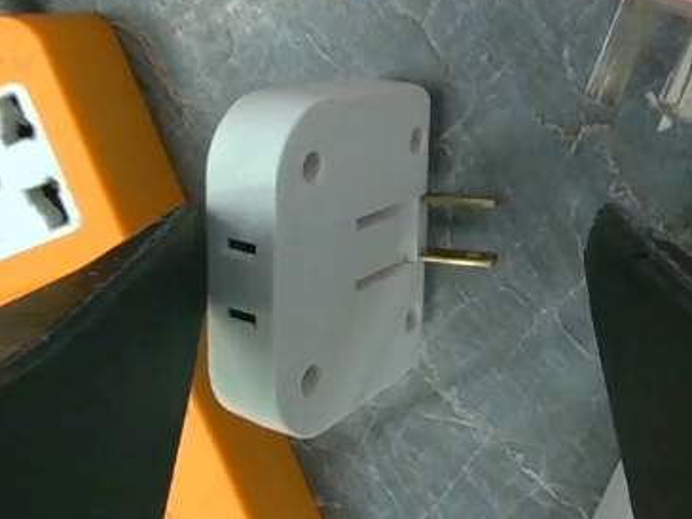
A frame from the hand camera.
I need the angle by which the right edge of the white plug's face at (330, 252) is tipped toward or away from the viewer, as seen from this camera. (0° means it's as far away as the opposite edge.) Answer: 60 deg away from the viewer
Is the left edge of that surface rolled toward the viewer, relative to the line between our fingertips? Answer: yes
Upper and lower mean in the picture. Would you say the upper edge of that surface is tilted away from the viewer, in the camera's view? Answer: no
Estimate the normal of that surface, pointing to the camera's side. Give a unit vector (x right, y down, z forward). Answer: x=0.87, y=0.15, z=-0.48
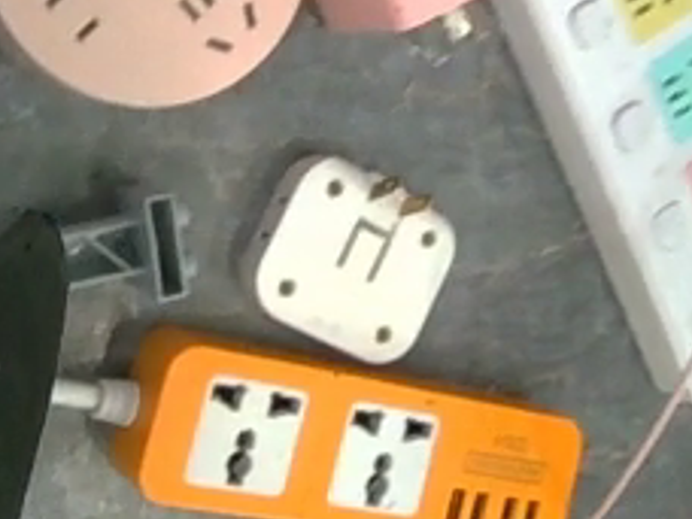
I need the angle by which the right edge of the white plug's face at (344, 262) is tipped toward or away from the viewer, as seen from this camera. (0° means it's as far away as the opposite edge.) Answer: 25 deg away from the viewer
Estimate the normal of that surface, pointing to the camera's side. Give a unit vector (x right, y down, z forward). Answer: x=0.41, y=0.13, z=-0.90
